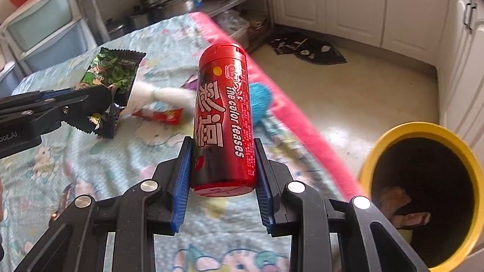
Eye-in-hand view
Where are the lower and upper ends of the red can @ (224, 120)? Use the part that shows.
(224, 197) and (224, 42)
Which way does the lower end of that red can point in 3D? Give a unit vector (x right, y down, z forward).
x=0.04, y=0.90, z=-0.44
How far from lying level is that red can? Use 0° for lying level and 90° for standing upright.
13 degrees
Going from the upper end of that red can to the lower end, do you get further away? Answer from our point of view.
no
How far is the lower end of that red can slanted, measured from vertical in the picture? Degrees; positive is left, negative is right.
0
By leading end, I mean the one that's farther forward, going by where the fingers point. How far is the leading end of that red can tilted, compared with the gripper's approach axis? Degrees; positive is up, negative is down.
37
